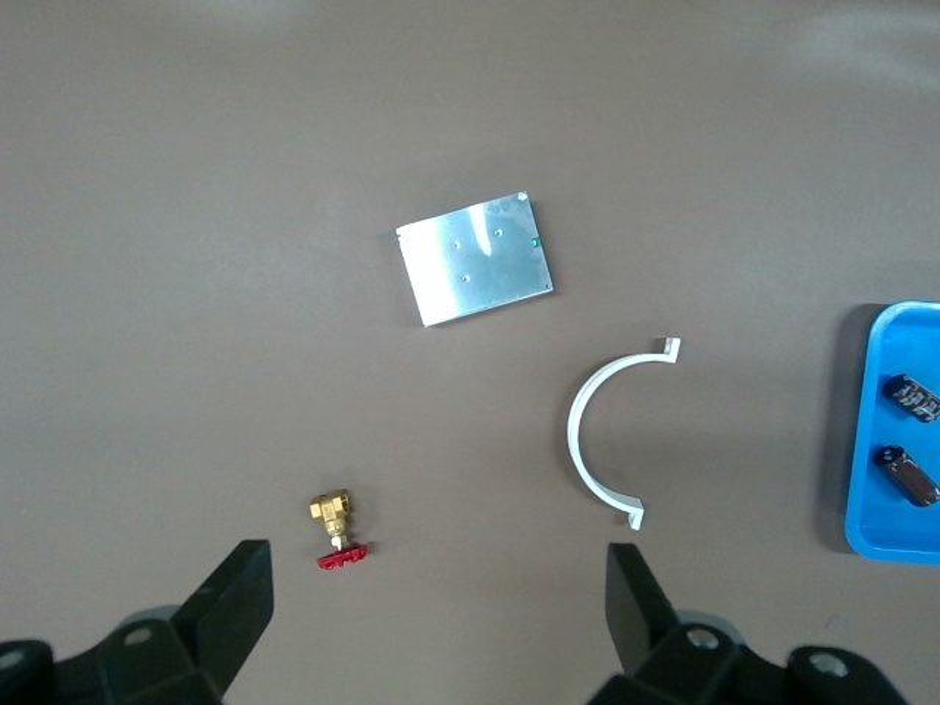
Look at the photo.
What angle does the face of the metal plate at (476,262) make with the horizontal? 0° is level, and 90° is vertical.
1°

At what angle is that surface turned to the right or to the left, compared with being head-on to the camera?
1° left

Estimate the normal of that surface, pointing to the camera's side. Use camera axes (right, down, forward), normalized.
(-0.03, 0.09, -1.00)

